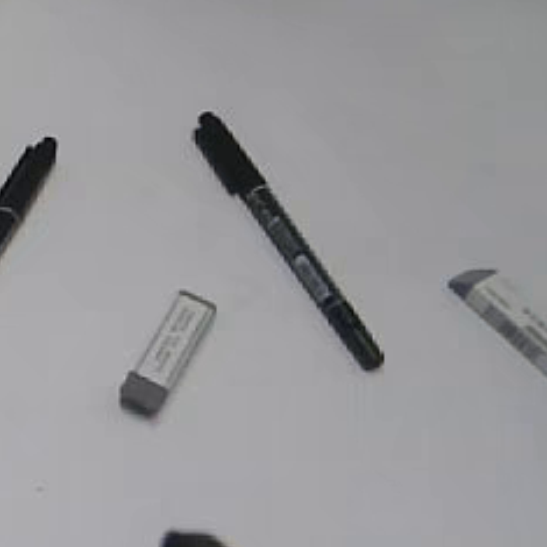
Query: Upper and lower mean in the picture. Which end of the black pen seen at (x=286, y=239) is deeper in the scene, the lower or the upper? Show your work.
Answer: Ends: lower (x=378, y=366); upper (x=199, y=116)
Axis, upper to lower (right, down, forward): (0.49, 0.74, -0.45)
Result: Upper.
